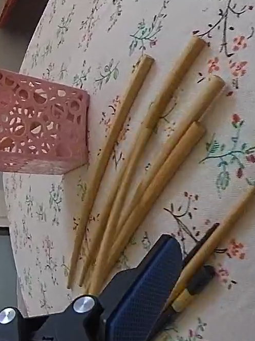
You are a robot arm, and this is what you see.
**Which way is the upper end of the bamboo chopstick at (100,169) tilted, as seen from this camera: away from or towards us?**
Towards

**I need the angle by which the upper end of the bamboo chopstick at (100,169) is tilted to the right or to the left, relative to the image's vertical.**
Right by 19°

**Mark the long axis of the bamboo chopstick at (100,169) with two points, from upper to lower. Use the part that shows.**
(149,56) and (68,287)

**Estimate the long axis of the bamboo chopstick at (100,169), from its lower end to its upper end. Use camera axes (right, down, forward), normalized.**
x=0.36, y=-0.81, z=-0.46

